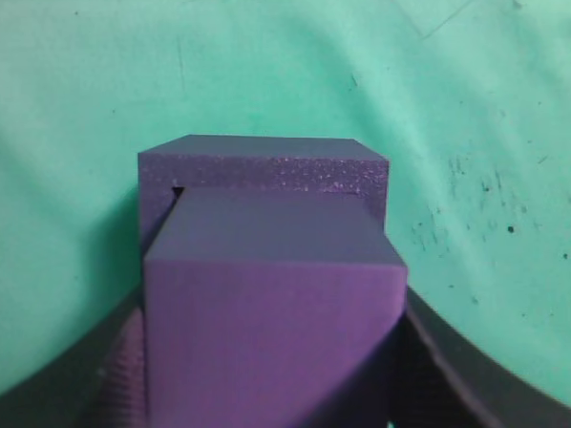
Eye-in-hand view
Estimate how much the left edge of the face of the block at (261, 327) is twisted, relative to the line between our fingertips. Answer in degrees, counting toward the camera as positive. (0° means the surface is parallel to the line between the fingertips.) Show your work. Normal (right, down, forward): [0.10, 0.27, -0.96]
Line between the fingertips: [1.00, -0.01, 0.06]
Result: 3
